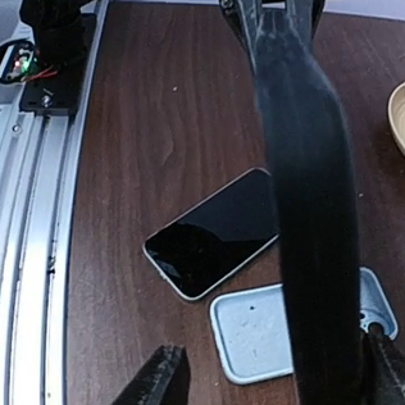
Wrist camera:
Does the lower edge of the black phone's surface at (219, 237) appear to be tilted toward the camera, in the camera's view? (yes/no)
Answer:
Yes
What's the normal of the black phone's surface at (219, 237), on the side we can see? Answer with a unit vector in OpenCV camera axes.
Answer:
[0.06, -0.56, -0.83]
